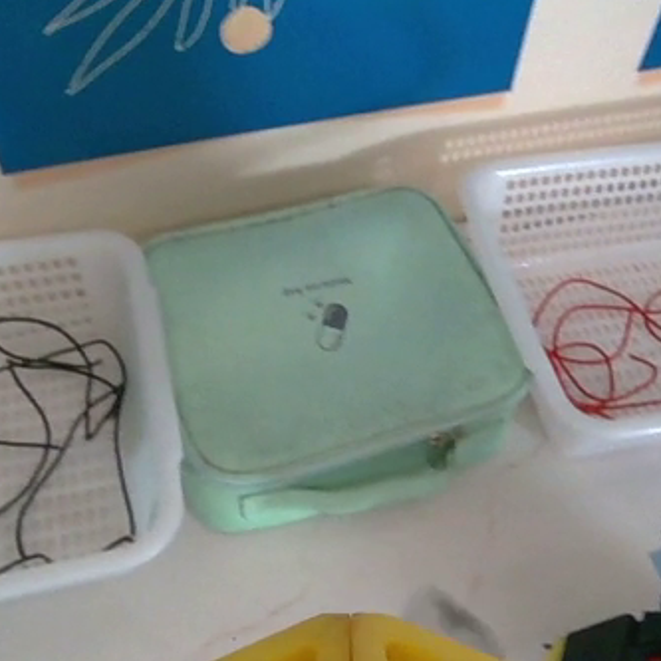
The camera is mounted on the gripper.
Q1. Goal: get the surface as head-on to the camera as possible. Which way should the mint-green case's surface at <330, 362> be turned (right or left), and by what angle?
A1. turn it 3 degrees left

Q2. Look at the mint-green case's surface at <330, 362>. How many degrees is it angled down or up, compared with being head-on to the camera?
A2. 34 degrees up

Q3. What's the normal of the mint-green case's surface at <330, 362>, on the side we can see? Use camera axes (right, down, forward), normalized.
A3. (0.05, -0.59, -0.80)

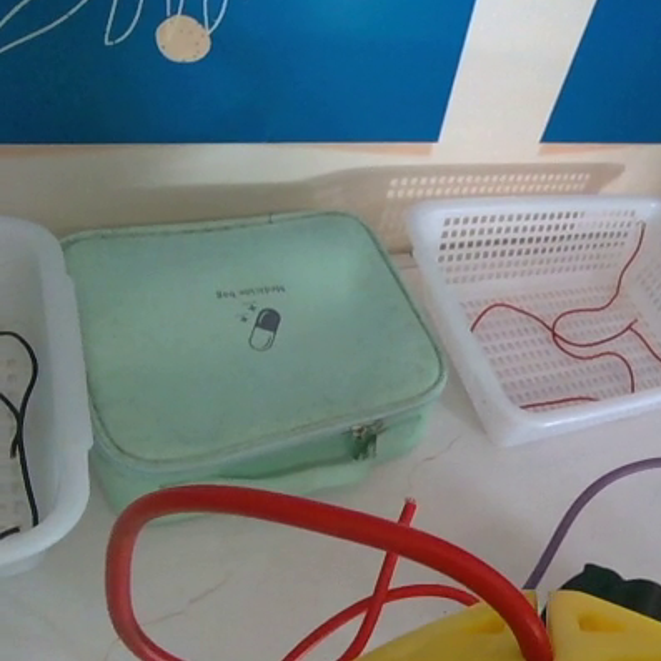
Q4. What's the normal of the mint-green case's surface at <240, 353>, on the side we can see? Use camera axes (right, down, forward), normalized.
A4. (0.12, -0.63, -0.77)

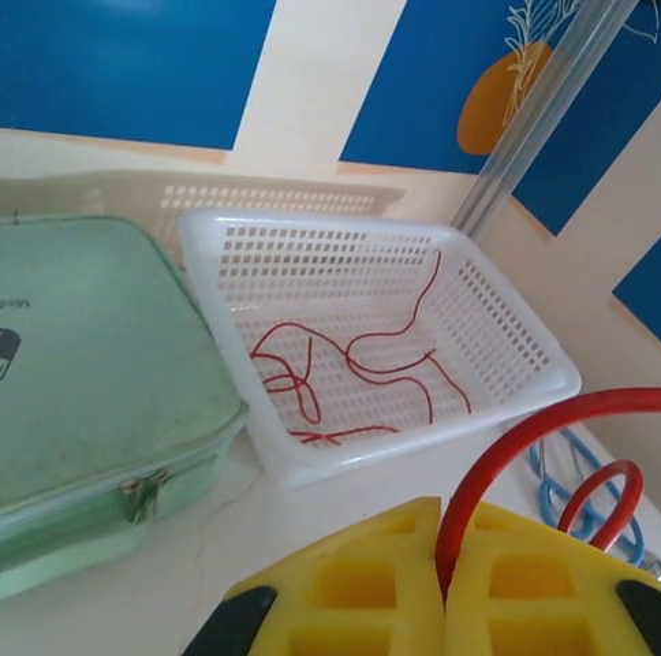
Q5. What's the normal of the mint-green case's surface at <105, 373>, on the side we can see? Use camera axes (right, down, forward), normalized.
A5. (0.32, -0.66, -0.68)

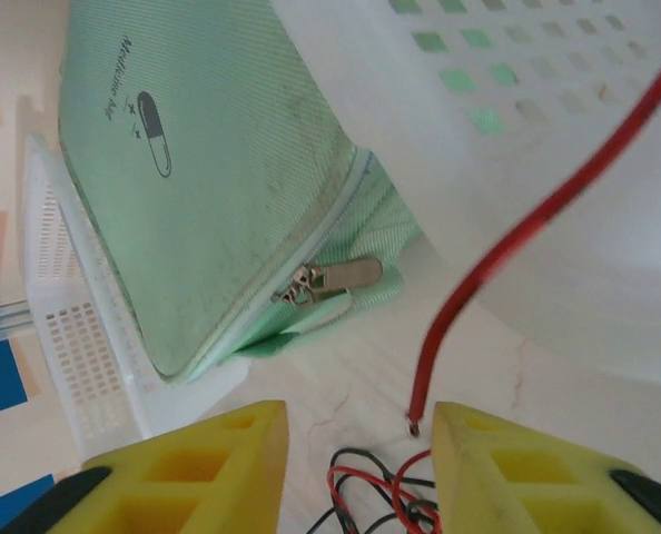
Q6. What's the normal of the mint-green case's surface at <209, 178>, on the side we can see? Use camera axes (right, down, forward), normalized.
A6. (-0.75, 0.23, -0.62)

